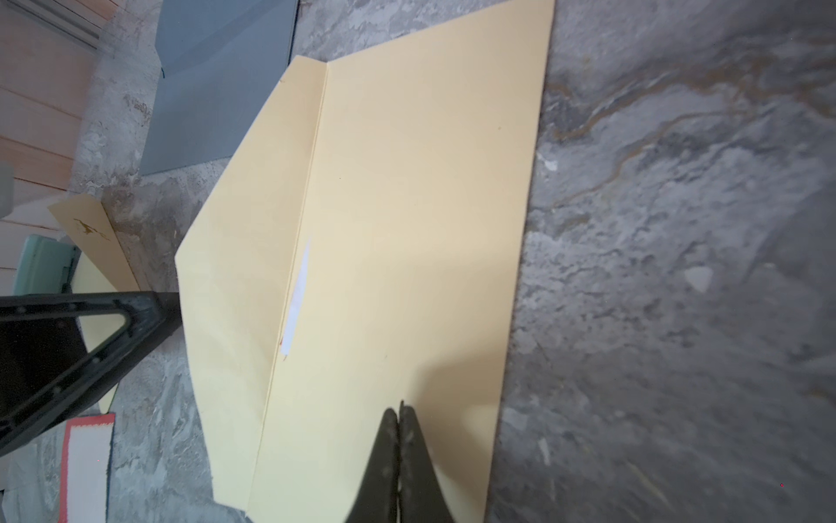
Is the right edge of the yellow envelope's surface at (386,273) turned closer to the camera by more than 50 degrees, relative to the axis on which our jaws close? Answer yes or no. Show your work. Normal (right, down, forward): x=-0.42, y=-0.13, z=-0.90
Line between the fingertips: x=1.00, y=0.01, z=0.05
Result: no
